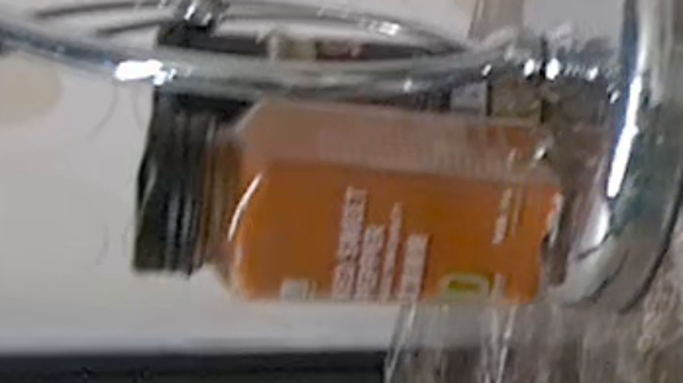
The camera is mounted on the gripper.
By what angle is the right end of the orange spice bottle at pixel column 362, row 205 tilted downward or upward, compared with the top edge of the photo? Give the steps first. Ends: right column 559, row 214; left column 137, row 195
Result: 3 deg downward
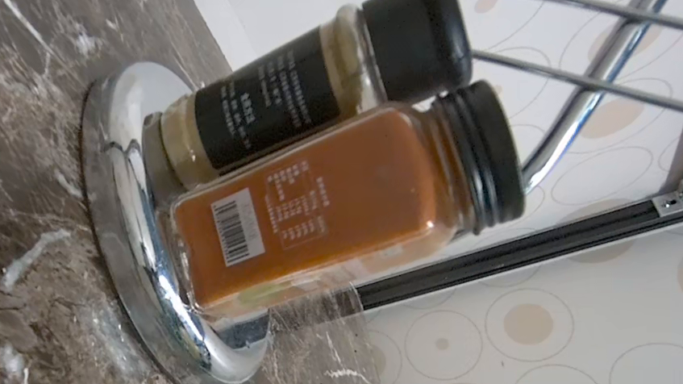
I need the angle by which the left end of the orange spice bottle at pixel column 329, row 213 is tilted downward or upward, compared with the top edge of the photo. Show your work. Ends: left column 180, row 270; right column 513, row 142
Result: 21 deg downward
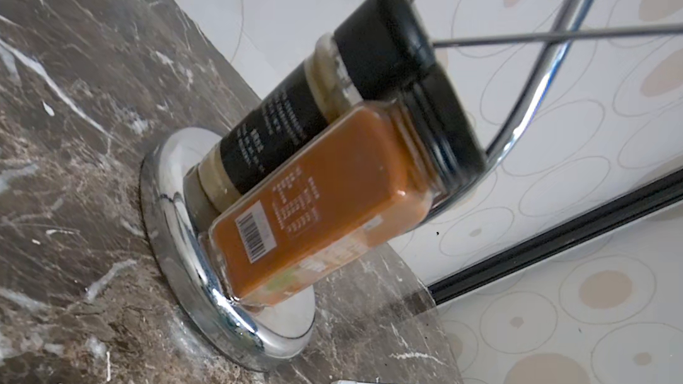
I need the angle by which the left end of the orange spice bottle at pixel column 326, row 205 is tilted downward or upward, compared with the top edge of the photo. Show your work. Ends: left column 221, row 276; right column 464, row 111
Result: 34 deg downward
